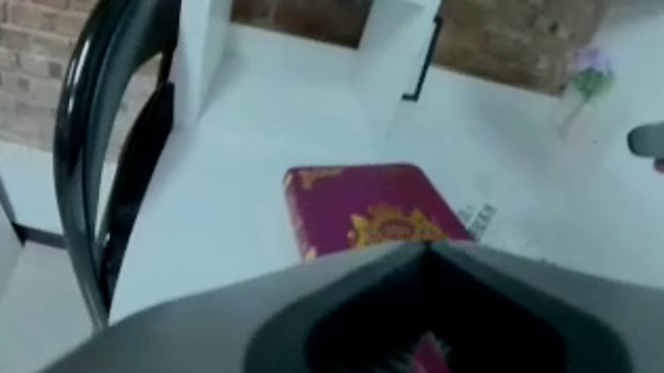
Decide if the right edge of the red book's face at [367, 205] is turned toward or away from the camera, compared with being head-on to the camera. away from the camera
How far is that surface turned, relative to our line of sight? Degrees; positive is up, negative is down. 44
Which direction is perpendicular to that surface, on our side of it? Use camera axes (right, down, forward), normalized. [0.21, -0.70, -0.68]
